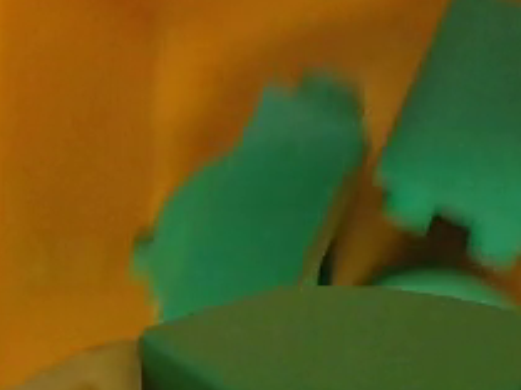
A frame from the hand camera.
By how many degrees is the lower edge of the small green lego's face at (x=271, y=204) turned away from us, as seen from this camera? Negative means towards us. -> -2
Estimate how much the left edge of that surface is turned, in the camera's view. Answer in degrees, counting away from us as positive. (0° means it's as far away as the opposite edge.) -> 27
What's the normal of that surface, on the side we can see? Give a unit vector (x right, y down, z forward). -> [-0.46, -0.04, -0.89]
